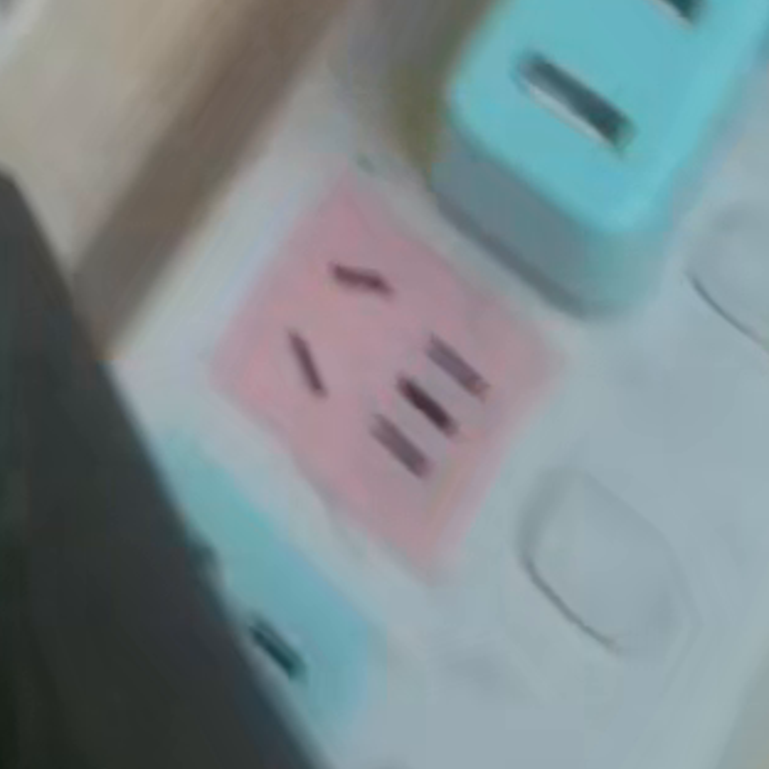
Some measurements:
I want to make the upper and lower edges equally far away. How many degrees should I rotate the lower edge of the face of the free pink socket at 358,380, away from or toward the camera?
Turn it away from the camera by 11°.
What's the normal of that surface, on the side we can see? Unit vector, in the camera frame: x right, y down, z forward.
(0.00, -0.19, -0.98)
